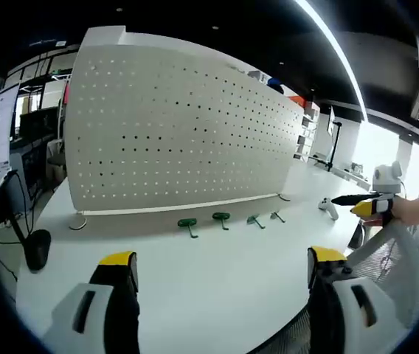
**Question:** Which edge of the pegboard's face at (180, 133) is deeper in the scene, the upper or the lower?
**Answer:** Lower

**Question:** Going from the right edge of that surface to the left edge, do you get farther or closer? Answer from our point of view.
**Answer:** Closer

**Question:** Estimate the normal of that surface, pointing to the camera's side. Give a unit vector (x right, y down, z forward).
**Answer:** [0.45, 0.38, -0.81]

